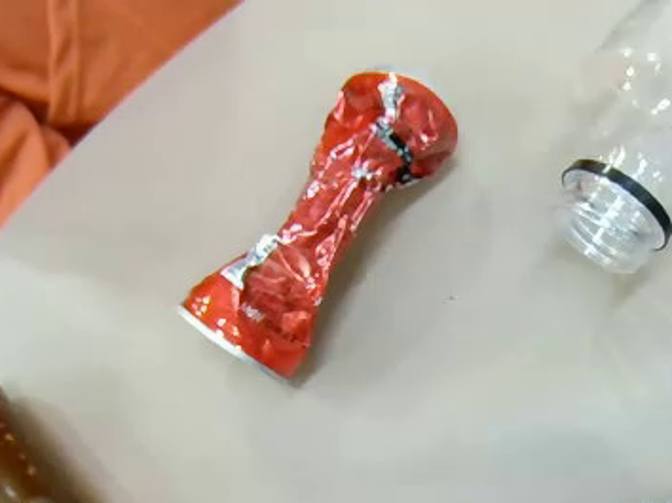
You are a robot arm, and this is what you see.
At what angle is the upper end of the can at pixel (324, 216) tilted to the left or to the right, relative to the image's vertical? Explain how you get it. Ends: upper (423, 83); lower (234, 355)
Result: 35° right.
